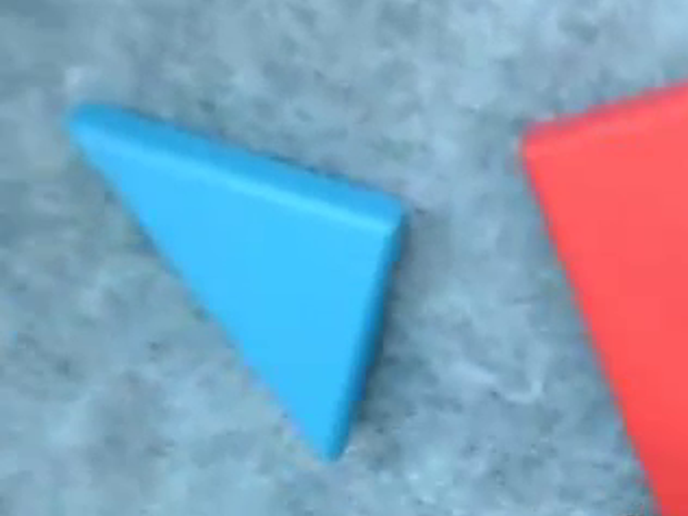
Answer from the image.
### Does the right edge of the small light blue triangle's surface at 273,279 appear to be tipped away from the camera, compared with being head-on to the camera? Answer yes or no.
no

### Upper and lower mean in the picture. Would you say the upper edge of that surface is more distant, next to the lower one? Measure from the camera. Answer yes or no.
no

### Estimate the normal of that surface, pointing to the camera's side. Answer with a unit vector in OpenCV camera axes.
(-0.28, 0.38, -0.88)

